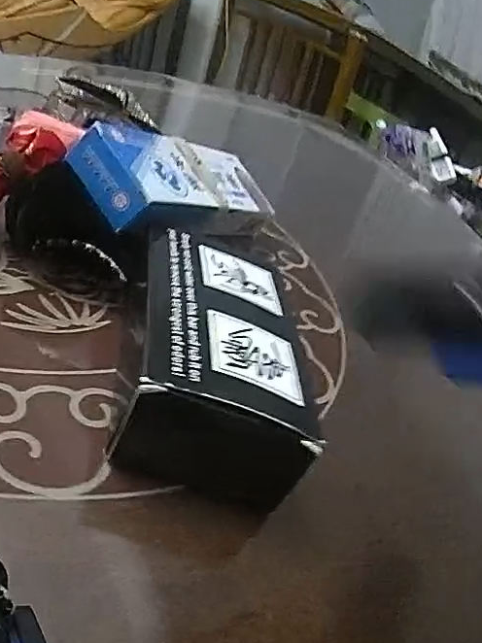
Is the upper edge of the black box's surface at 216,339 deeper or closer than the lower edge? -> deeper
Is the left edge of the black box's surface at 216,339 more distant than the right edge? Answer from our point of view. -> no
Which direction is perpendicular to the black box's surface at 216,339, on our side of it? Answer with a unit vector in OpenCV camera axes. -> [0.41, -0.77, -0.48]
